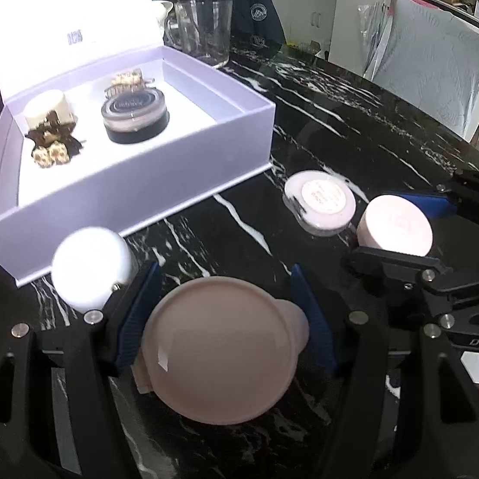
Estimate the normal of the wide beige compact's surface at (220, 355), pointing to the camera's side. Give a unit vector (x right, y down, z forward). [-0.01, -0.47, -0.88]
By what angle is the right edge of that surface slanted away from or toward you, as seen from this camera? 4 degrees toward
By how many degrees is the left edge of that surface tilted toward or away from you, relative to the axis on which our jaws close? 3 degrees away
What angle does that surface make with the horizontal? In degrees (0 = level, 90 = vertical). 5 degrees
